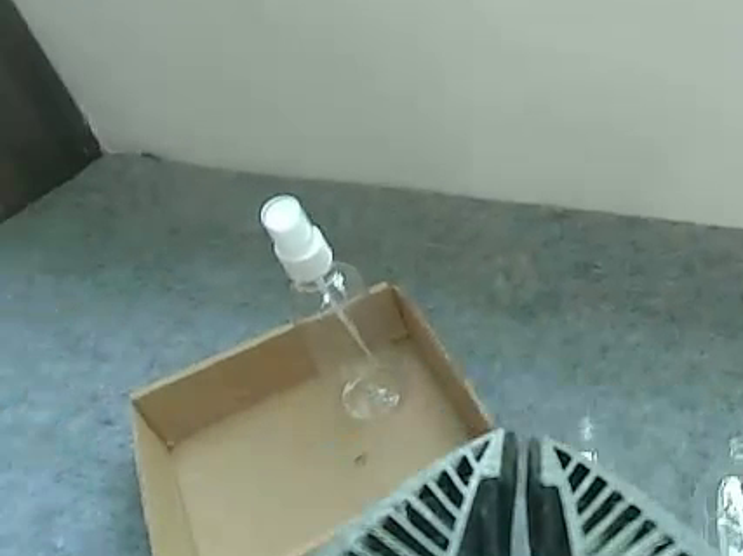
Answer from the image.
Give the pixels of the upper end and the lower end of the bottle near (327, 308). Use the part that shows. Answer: (281, 194) and (371, 418)
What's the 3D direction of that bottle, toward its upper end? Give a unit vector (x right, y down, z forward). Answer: [-0.23, -0.74, -0.64]
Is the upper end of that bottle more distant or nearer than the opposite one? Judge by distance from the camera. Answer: nearer
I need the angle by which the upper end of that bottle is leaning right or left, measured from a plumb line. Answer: right by 3 degrees
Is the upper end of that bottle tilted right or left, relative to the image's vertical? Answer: left
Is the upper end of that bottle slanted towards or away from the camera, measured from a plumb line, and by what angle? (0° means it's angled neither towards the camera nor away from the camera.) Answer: towards the camera by 4 degrees
